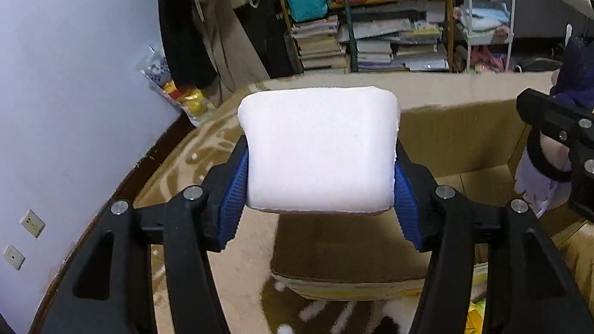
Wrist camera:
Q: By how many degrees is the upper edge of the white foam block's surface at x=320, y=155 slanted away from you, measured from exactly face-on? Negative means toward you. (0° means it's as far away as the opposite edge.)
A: 9
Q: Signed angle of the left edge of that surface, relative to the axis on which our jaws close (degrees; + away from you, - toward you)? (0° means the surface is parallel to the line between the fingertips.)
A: 8
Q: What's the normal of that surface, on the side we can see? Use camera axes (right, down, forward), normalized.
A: (-0.21, -0.11, -0.97)
